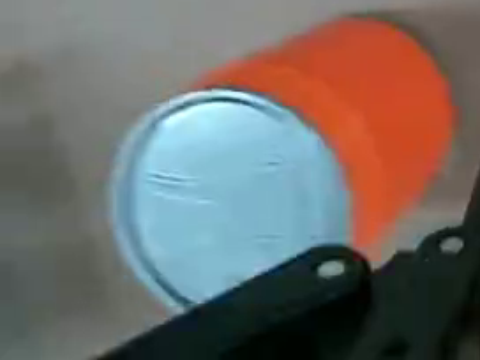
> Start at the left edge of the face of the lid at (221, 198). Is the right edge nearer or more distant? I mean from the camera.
Nearer
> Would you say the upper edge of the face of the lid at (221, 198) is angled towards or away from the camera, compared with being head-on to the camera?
Towards
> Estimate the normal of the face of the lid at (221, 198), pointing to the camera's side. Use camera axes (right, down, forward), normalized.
x=-0.53, y=0.37, z=-0.76
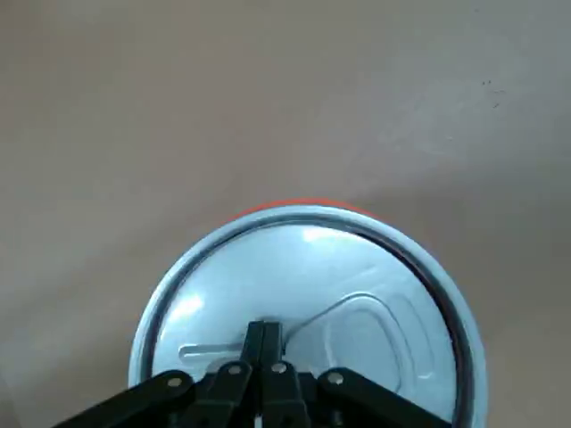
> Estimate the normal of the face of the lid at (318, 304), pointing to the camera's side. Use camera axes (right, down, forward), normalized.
x=-0.04, y=-0.05, z=-1.00
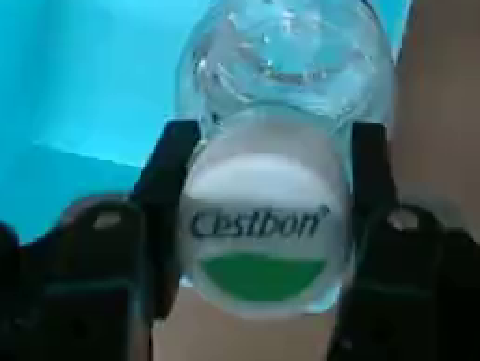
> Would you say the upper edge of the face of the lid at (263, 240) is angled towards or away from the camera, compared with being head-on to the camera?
Towards
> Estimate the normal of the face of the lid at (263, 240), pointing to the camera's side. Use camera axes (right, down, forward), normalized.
x=-0.09, y=0.46, z=-0.88
